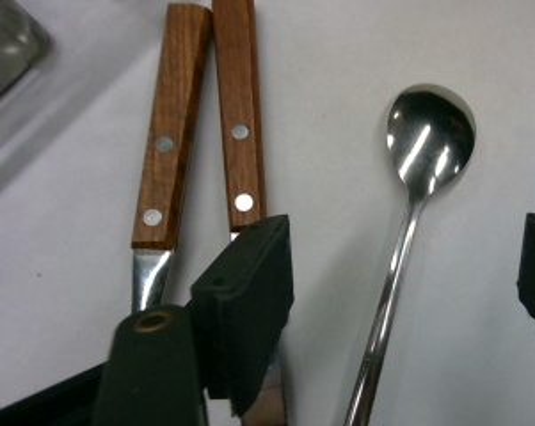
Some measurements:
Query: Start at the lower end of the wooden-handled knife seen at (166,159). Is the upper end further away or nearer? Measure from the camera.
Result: Further away.
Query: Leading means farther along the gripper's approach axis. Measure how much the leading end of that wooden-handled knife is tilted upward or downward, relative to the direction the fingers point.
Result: Up by 60°.
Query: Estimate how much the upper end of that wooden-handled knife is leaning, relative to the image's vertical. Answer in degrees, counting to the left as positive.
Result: -9
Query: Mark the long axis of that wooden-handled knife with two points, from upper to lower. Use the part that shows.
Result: (192,3) and (142,311)
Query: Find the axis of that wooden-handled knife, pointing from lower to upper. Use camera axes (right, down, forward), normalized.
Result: (0.09, -0.98, 0.20)
